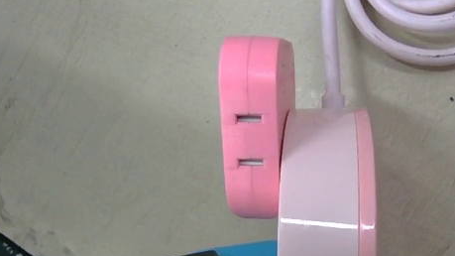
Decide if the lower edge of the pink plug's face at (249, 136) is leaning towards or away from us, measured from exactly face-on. away
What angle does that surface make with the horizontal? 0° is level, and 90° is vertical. 27 deg
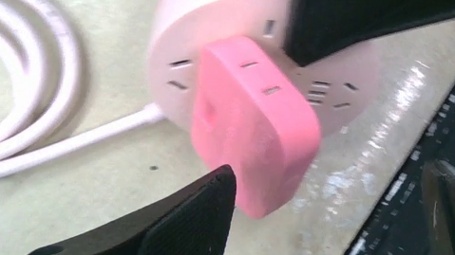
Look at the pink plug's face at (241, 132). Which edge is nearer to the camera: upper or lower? upper
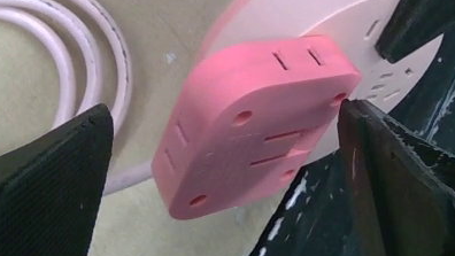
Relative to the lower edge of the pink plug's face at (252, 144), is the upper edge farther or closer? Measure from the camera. closer
